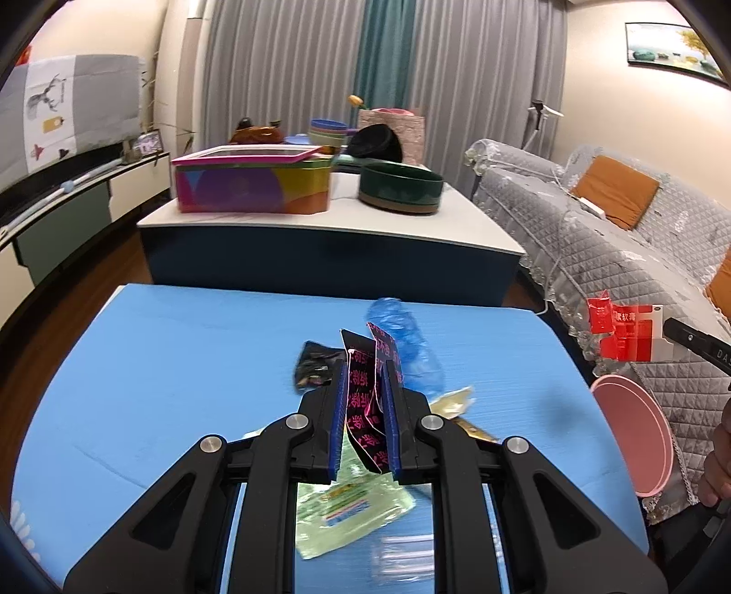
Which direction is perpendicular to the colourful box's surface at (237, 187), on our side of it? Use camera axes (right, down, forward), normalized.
(0.00, 0.62, -0.79)
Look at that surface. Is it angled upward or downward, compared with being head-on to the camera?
downward
